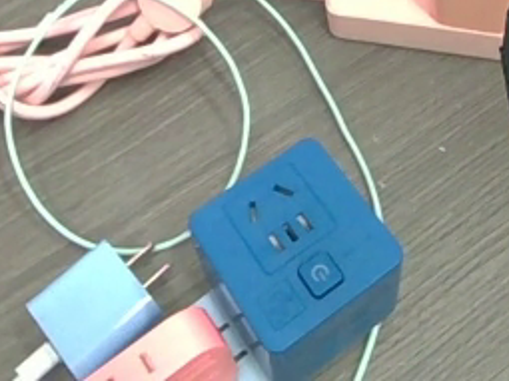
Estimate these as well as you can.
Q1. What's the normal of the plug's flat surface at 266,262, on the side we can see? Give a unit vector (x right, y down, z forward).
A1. [-0.07, -0.39, -0.92]

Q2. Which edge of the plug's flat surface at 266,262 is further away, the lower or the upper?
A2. the upper edge

